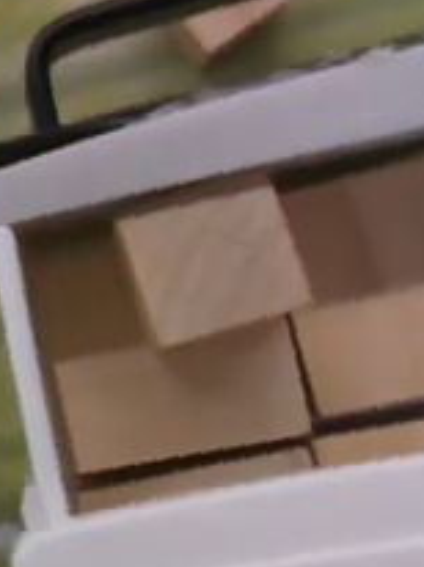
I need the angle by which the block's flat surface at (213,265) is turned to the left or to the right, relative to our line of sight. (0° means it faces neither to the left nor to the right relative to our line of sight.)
right by 6 deg
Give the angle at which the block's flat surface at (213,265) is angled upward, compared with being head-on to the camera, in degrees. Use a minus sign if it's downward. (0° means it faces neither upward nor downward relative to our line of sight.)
2
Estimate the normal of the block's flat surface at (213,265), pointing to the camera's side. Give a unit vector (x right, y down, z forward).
x=0.11, y=-0.01, z=-0.99
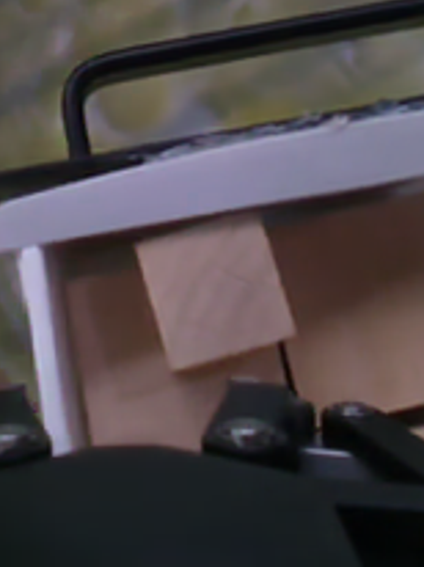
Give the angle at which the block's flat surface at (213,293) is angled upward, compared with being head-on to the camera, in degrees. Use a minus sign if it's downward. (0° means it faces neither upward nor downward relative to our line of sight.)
-1
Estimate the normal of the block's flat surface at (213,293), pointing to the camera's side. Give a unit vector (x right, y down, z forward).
x=0.03, y=0.01, z=-1.00
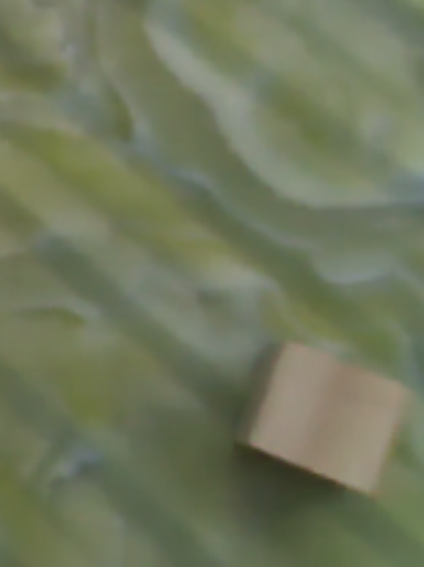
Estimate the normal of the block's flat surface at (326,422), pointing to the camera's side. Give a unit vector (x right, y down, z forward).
x=0.13, y=-0.14, z=-0.98
